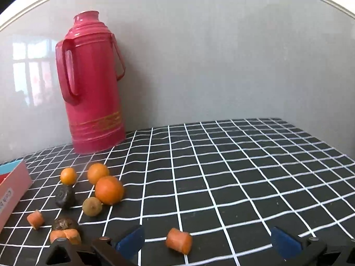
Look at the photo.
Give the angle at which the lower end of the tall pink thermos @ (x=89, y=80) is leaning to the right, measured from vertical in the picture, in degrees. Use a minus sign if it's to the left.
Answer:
5
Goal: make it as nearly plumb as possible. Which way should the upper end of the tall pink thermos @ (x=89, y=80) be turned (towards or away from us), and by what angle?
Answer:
turn it 1 degree away from us
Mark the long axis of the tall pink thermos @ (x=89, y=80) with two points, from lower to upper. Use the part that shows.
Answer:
(x=100, y=151) and (x=88, y=10)
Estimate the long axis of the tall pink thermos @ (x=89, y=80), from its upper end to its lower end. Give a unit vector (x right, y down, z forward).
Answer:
x=0.05, y=0.95, z=0.32
